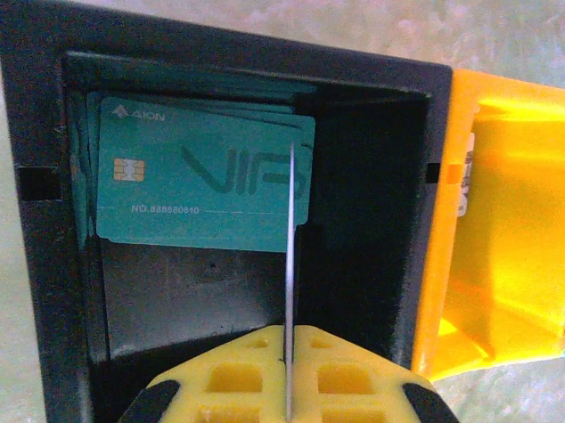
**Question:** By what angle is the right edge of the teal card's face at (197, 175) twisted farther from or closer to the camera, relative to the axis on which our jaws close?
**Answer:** farther by 25 deg

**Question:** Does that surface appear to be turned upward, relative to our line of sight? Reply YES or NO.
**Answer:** NO

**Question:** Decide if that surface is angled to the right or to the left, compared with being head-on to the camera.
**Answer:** right

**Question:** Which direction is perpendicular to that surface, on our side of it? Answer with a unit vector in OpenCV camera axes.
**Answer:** x=0.40, y=0.27, z=-0.87

